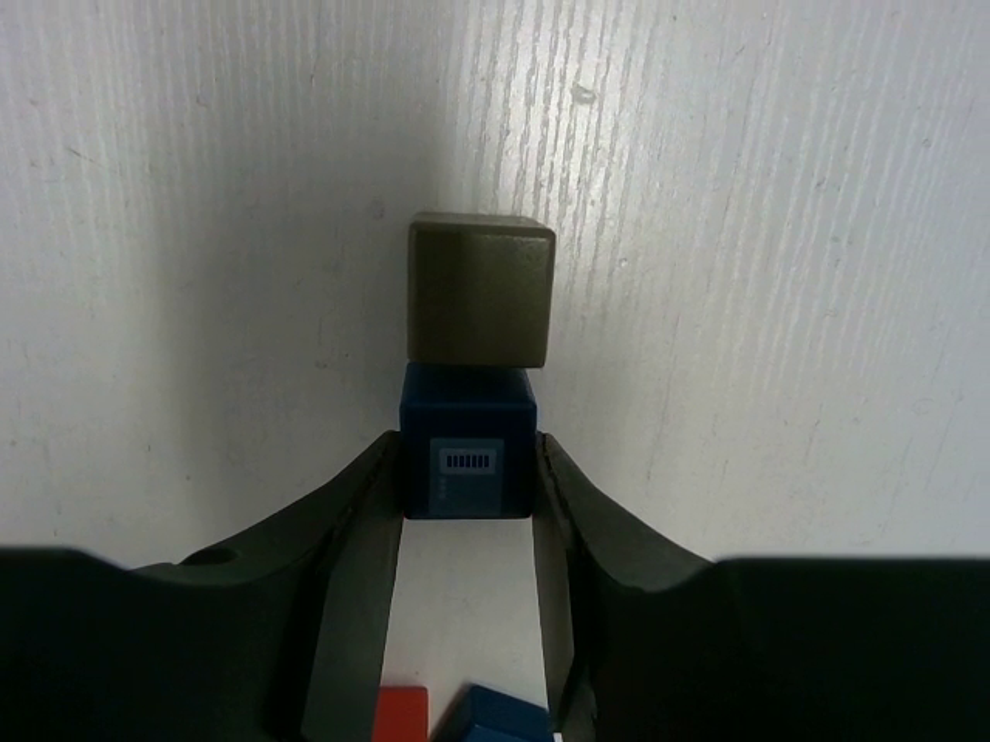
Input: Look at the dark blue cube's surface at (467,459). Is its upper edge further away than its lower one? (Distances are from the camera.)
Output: No.
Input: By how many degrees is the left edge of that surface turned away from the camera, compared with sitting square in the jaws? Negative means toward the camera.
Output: -5
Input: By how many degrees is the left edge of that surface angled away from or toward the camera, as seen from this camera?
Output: 3 degrees toward.
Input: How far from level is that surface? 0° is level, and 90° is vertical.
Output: 4 degrees.
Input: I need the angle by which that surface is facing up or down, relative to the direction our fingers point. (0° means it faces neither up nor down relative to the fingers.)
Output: 36 degrees up.
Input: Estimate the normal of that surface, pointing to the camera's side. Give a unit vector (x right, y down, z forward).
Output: [0.09, 0.25, -0.96]
